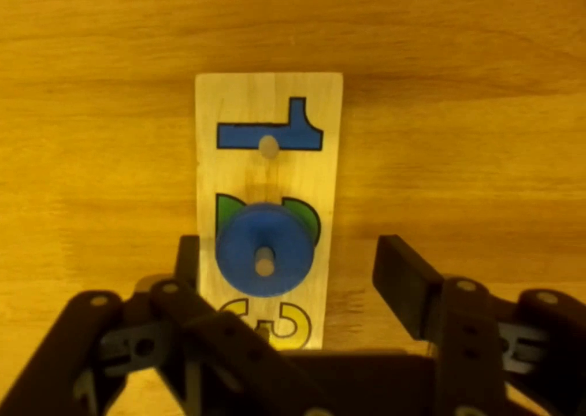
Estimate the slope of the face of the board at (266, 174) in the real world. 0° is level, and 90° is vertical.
1°
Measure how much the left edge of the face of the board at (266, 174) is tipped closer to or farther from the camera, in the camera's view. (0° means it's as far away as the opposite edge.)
closer by 1°
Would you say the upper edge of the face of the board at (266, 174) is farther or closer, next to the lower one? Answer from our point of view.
closer
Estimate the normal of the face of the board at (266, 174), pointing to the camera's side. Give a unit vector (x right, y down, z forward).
x=0.08, y=0.27, z=-0.96
